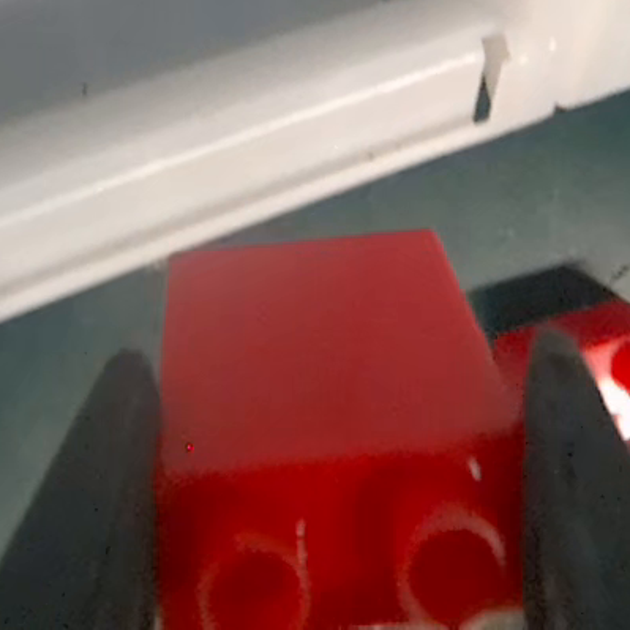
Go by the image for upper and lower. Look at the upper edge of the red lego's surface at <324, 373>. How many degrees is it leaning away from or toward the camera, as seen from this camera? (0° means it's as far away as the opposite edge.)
Away by 59 degrees.
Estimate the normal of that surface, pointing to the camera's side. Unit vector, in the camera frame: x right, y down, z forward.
x=-0.06, y=-0.88, z=-0.48
